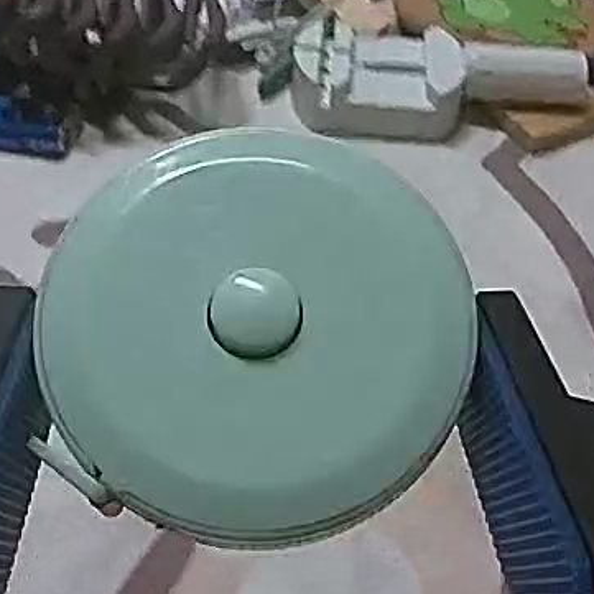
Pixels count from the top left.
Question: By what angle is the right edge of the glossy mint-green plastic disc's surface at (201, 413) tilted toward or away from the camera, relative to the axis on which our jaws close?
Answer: 1 degree toward

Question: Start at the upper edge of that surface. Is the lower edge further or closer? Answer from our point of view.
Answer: closer

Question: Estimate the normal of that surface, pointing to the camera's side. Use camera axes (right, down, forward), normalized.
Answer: x=0.02, y=-0.38, z=-0.92

